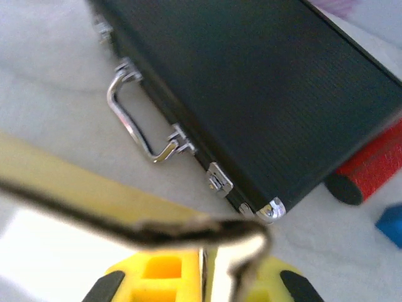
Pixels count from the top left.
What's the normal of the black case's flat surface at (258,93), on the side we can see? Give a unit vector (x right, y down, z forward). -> [0.12, -0.40, -0.91]
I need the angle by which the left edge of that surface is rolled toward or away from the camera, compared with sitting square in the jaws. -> 7 degrees toward the camera
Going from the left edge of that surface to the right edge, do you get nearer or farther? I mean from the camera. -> farther
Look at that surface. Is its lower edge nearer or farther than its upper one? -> nearer
